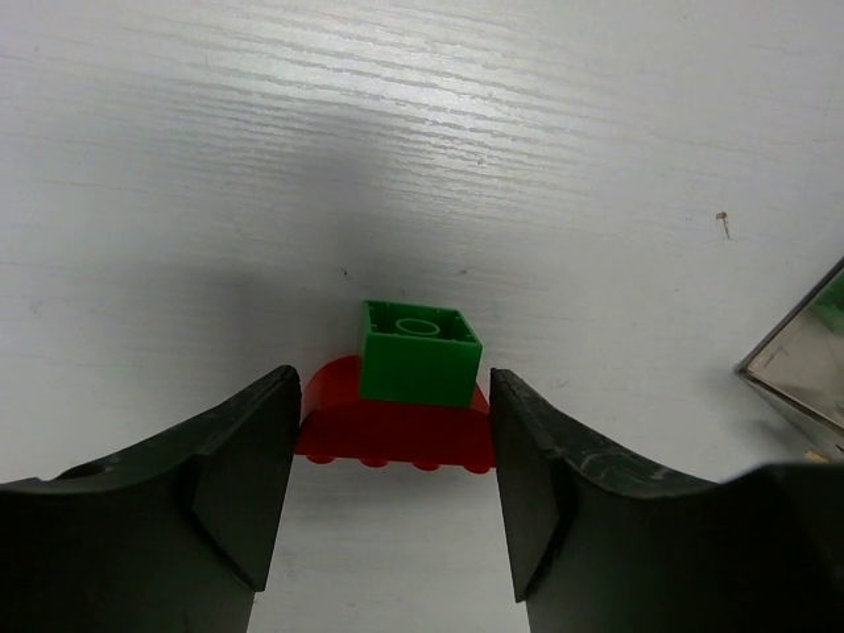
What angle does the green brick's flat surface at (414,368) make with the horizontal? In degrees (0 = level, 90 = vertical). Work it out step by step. Normal (right, down, forward): [0.13, 0.36, -0.92]
Up: [0.13, 0.30, -0.94]
Result: 3°
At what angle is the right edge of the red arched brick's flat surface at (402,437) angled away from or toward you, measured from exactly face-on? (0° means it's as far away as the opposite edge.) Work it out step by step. Normal (right, down, forward): [0.11, 0.37, -0.92]
Result: 6° away from me
